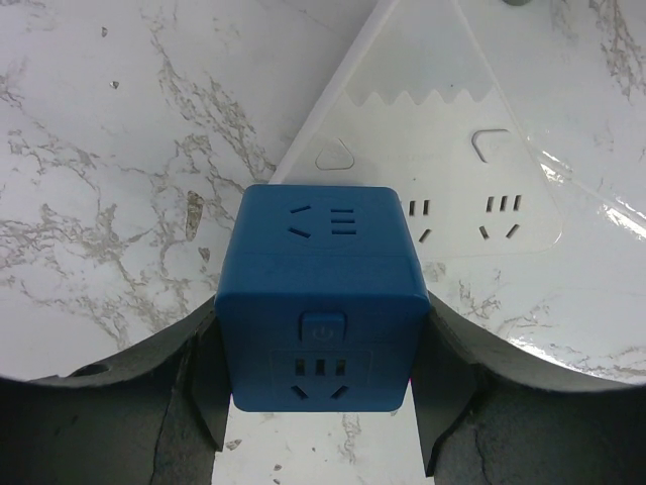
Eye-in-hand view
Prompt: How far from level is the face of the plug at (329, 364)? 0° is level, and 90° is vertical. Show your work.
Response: Normal (right, down, forward): x=0.02, y=0.58, z=-0.81
Up: x=0.04, y=0.28, z=-0.96
Result: 19°

